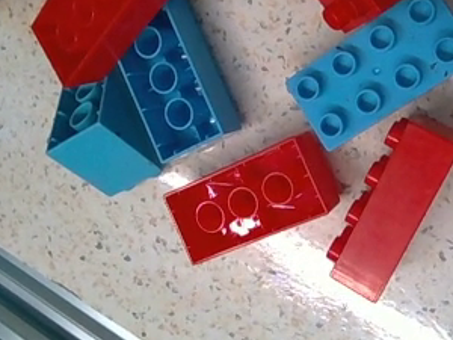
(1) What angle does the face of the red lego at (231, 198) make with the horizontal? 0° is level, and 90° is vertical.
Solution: 5 deg
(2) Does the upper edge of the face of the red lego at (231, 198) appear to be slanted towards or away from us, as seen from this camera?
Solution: Towards us
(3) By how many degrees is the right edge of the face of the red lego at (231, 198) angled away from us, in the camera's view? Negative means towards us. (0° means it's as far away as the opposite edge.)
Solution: -19
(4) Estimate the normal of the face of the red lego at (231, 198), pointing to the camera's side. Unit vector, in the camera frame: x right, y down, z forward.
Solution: (-0.33, 0.18, -0.93)
